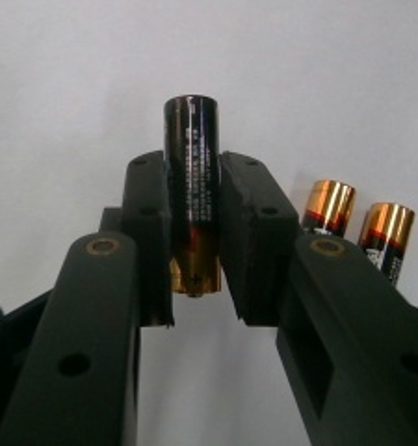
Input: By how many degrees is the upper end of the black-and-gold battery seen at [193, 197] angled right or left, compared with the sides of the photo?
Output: 4 degrees left
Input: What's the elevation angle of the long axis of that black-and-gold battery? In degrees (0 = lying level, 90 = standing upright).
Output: 3 degrees
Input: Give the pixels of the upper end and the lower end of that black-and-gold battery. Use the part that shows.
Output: [186, 95] and [199, 296]
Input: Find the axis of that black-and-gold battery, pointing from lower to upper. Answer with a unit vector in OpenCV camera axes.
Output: x=-0.07, y=-1.00, z=0.06
